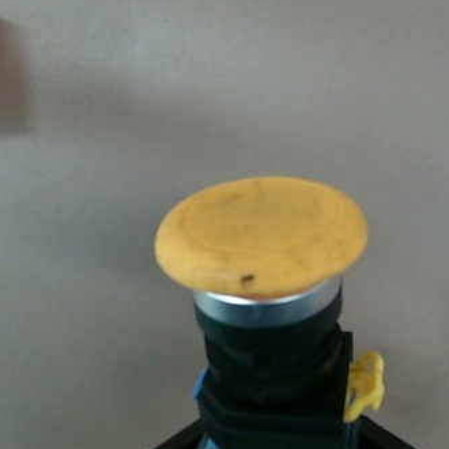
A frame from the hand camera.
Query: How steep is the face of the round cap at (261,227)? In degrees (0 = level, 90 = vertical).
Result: 56 degrees
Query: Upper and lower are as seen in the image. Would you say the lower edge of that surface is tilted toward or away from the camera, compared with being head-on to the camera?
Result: toward
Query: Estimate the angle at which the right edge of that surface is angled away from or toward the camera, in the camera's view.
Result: 7 degrees toward
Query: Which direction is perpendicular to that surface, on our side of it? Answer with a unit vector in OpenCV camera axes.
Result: x=-0.11, y=-0.82, z=-0.56
